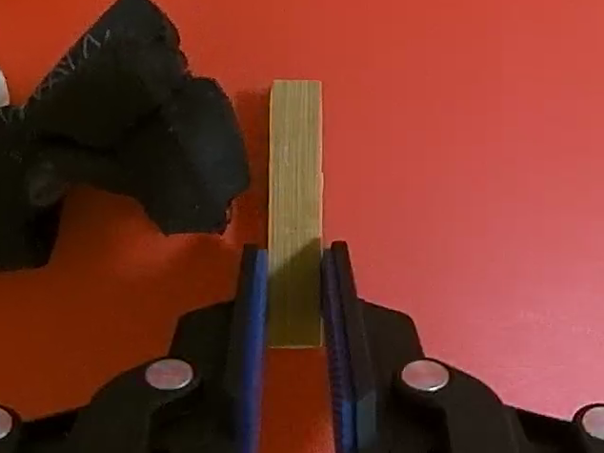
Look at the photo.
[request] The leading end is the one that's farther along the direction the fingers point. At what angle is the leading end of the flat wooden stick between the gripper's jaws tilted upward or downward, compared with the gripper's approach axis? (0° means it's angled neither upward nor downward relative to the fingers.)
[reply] 59 deg upward
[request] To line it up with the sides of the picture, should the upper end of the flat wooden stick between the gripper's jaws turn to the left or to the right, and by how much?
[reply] Turn it 1 deg to the left
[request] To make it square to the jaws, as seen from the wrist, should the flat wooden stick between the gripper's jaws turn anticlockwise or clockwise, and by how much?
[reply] Turn it 2 deg anticlockwise
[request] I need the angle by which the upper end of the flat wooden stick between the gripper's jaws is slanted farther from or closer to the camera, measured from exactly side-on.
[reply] 7 deg farther from the camera
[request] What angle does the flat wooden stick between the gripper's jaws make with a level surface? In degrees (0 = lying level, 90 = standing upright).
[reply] 1 deg
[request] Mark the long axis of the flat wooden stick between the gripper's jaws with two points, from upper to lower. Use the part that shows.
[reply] (298, 80) and (291, 348)
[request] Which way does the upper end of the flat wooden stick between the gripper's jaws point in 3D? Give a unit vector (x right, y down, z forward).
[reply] [0.02, -0.99, 0.10]
